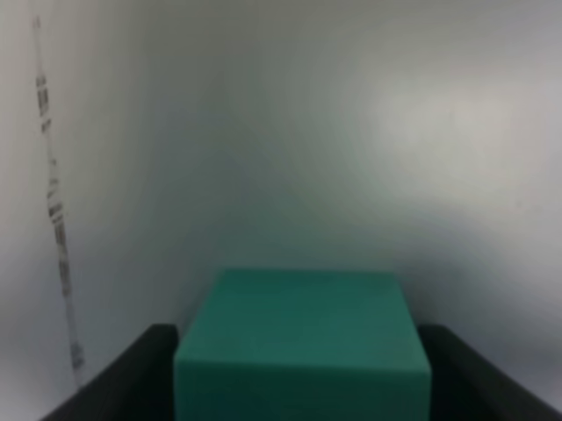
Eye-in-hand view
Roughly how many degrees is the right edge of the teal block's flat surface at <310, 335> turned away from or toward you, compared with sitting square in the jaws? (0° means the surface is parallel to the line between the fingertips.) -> 2 deg away
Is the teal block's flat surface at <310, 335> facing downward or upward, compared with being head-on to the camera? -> up
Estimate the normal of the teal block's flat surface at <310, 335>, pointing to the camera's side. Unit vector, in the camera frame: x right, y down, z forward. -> (0.02, -0.96, -0.27)
